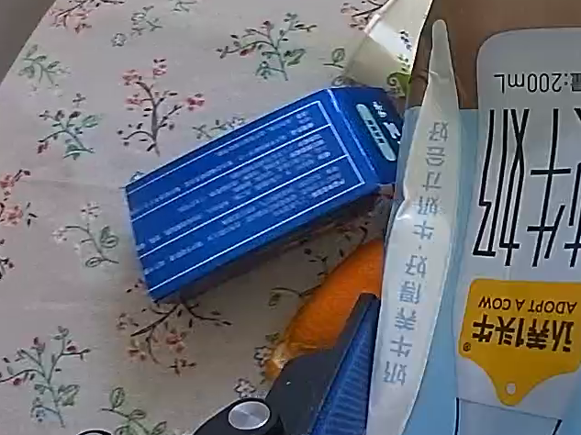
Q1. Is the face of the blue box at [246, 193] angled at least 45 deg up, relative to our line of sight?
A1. No

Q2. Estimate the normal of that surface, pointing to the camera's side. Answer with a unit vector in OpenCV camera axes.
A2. [-0.12, -0.36, -0.93]

